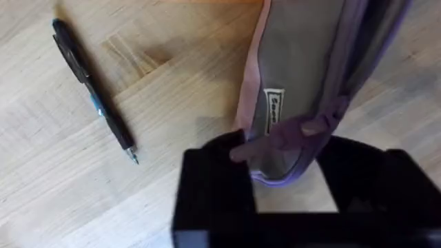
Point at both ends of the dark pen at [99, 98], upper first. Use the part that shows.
[50, 20] and [139, 162]

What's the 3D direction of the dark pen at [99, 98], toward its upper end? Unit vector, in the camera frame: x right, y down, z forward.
[-0.46, -0.87, -0.18]

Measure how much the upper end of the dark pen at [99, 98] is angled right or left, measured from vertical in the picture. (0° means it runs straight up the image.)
Left by 32 degrees

